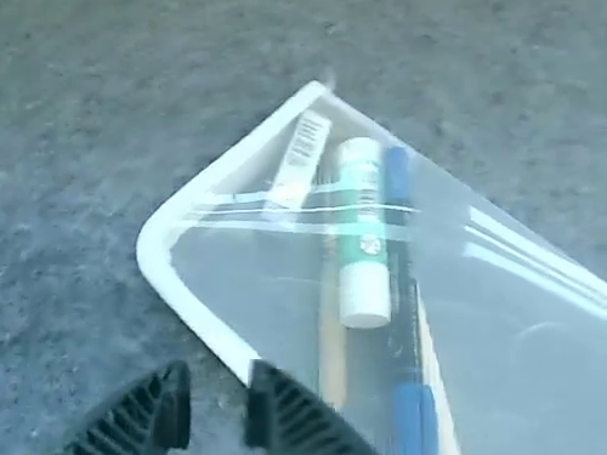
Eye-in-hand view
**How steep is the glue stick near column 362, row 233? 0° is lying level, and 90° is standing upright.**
1°

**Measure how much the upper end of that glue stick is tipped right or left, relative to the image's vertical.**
Left by 2°

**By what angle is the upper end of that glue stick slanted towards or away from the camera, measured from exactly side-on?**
Away by 27°

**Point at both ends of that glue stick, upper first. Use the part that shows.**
column 358, row 137 and column 366, row 328

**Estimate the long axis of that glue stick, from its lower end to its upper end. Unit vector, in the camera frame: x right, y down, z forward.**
(0.00, -0.89, 0.46)

